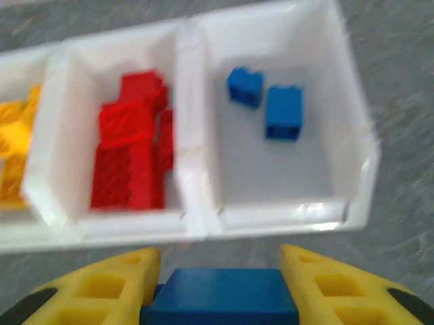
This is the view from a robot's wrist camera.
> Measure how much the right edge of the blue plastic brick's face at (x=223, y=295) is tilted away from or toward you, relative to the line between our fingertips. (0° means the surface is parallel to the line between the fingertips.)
1° toward me
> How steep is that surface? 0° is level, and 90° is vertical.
70°
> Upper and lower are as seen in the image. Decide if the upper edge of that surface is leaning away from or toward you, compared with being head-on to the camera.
Away from me
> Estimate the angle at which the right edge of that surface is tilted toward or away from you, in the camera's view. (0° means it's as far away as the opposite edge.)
1° toward me
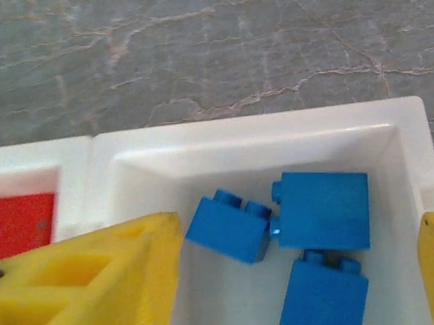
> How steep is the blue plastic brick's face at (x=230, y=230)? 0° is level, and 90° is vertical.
5°
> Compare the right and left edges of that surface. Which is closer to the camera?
The right edge
